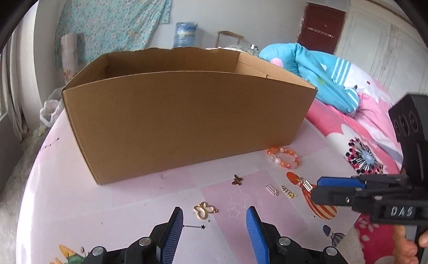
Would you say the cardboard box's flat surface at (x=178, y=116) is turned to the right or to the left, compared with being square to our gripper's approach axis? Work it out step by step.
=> Normal (right, down, forward): [0.40, 0.60, -0.69]
Fingers: [0.00, -0.03, 1.00]
Result: To the right
